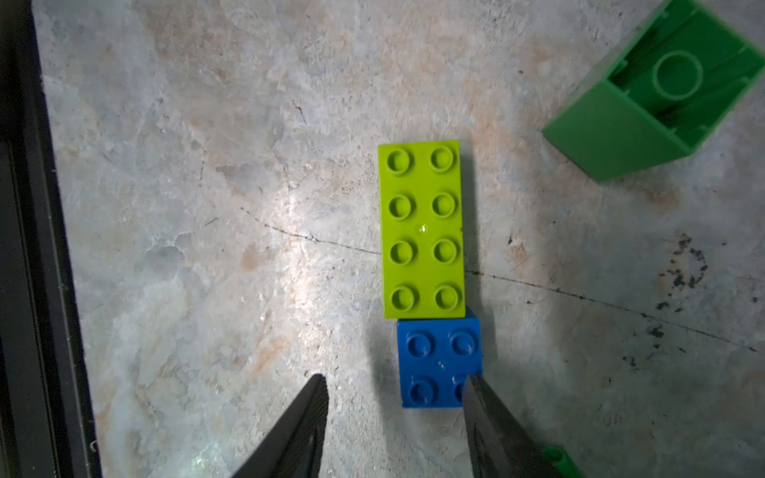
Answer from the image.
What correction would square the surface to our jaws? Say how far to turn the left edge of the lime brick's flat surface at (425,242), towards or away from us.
Turn it 5° towards us.
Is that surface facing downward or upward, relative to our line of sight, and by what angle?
0°.
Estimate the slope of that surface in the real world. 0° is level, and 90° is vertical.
1°.
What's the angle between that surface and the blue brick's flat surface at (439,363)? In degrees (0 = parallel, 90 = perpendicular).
4°.
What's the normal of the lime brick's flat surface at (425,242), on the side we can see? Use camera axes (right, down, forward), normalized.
(-0.13, -0.01, -0.99)
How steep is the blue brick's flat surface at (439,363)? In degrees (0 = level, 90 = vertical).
3°.
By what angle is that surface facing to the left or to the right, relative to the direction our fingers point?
5° to the left.
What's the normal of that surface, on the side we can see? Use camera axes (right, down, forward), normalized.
(-0.12, 0.05, -0.99)
